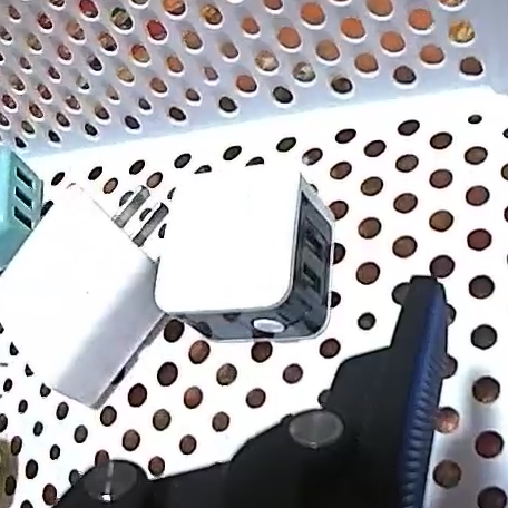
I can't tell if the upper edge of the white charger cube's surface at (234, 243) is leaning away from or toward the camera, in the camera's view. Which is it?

away

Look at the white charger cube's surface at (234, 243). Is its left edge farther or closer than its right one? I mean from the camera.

farther

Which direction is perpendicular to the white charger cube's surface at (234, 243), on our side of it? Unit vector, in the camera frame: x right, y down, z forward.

(-0.46, -0.39, -0.80)

